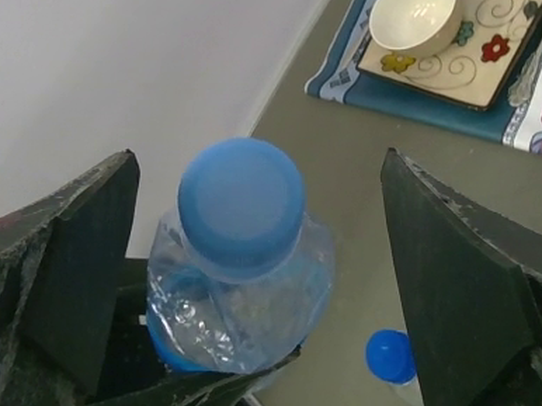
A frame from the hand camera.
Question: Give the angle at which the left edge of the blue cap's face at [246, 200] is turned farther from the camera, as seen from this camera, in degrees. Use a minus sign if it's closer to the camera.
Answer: 0

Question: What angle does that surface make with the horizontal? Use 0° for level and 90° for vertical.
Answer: 43 degrees

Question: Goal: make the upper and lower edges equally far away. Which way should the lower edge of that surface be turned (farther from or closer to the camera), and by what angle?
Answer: turn it 14 degrees farther from the camera

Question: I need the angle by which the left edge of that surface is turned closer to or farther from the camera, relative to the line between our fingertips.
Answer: 1 degree closer

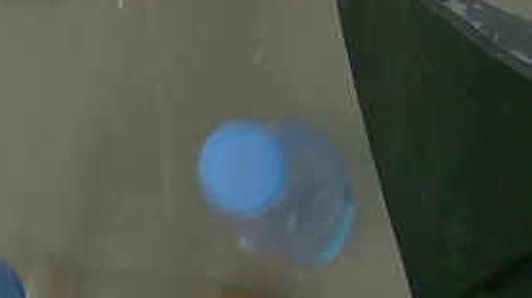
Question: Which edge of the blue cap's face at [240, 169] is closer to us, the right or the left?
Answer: right

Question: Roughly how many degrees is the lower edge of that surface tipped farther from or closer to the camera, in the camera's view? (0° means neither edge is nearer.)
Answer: 6 degrees closer

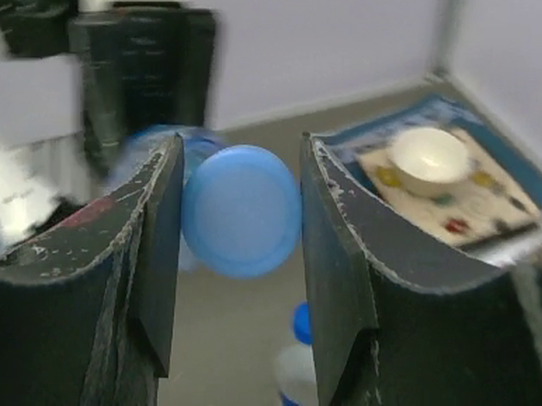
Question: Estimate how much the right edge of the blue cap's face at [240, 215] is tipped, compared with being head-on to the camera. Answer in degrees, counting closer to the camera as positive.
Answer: -4

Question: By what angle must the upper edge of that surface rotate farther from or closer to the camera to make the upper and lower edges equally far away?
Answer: turn it 13 degrees farther from the camera

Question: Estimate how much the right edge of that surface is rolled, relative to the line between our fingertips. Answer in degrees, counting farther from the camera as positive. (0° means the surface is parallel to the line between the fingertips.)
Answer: 5

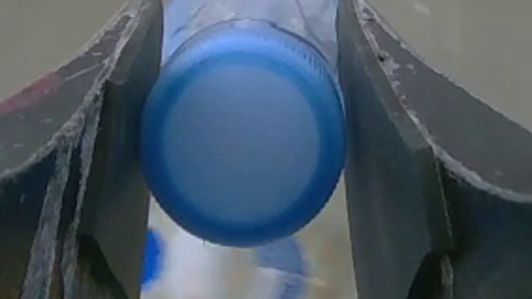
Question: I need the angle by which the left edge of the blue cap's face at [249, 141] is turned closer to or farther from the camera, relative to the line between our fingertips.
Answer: 2 degrees farther

